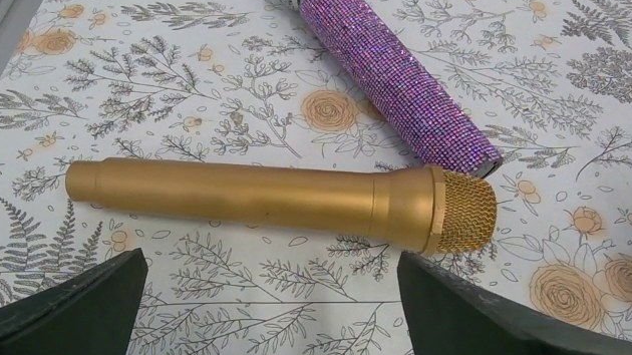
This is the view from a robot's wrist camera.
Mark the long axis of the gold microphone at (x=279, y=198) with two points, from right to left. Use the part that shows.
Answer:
(x=495, y=220) and (x=65, y=177)
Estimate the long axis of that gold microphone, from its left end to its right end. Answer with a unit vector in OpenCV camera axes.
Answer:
(0.99, 0.09, -0.09)
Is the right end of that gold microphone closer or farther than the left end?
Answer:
Closer.
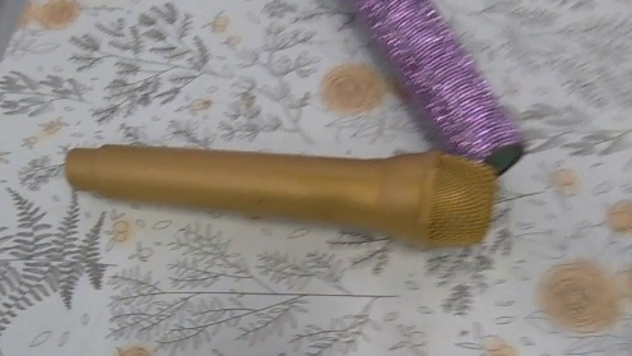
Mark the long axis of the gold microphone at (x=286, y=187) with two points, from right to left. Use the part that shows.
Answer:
(x=493, y=208) and (x=65, y=164)
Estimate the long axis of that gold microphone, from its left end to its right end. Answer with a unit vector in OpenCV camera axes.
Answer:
(0.94, 0.09, -0.32)
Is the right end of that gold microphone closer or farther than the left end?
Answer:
Closer.
